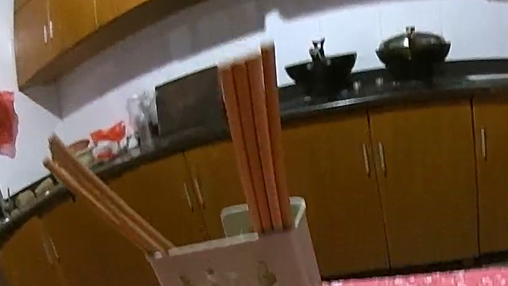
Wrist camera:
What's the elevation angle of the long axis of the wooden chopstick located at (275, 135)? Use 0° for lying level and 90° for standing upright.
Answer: 66°
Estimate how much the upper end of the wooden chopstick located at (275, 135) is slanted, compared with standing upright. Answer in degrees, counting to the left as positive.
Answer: -5
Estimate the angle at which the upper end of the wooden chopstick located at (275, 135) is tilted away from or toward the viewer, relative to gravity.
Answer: 24° toward the viewer
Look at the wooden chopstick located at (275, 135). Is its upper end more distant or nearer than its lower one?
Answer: nearer
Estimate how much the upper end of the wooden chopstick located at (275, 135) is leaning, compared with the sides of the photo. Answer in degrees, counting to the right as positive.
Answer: -6
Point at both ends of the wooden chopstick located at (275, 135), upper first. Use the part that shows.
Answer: (268, 42) and (288, 229)
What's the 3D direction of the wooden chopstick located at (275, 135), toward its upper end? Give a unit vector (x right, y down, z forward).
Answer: (-0.15, -0.84, -0.52)
